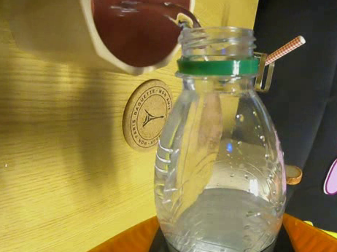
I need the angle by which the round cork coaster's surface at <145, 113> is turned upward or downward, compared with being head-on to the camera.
Down by 7 degrees.

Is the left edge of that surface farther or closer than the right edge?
Closer.

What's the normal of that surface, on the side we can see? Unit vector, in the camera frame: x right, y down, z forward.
[0.80, 0.12, -0.59]

